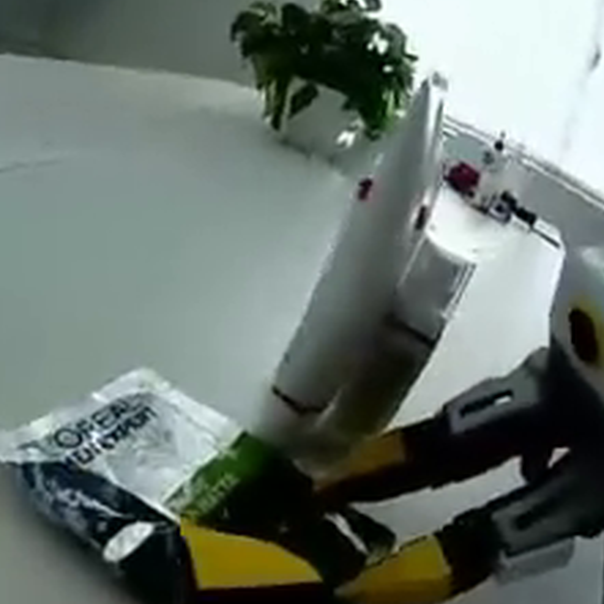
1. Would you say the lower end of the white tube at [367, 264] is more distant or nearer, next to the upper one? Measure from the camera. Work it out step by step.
Ends: lower [271, 442]; upper [442, 78]
Axis, upper to lower (right, down, forward): (-0.40, 0.82, 0.42)
Result: more distant
